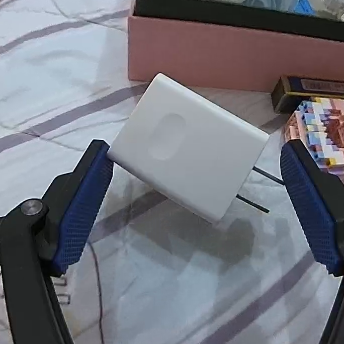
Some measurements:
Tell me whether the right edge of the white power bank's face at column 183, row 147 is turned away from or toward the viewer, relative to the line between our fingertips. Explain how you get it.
Normal (right, down, forward): x=-0.20, y=0.06, z=-0.98
Line between the fingertips: x=1.00, y=0.01, z=-0.05
Result: toward the viewer
